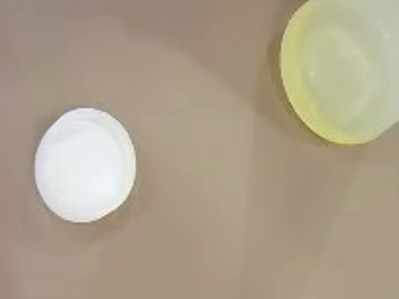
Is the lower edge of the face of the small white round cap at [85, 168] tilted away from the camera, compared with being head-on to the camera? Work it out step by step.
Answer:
Normal (right, down, forward): (0.60, -0.20, -0.77)
Result: nope
